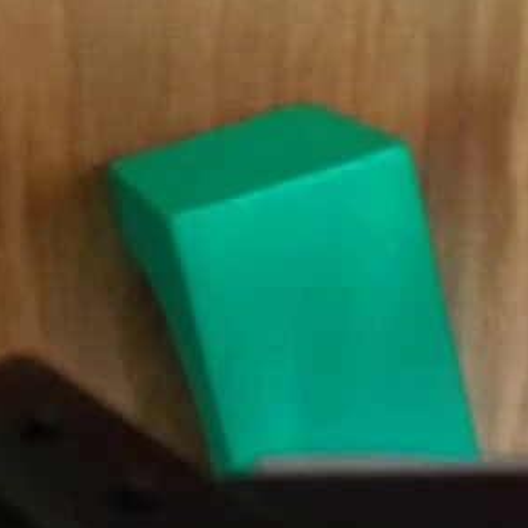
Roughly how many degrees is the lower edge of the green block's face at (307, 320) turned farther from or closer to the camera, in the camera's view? 19° farther from the camera.
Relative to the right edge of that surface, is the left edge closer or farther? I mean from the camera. Closer.
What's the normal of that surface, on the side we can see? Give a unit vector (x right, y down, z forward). (0.29, 0.27, -0.92)
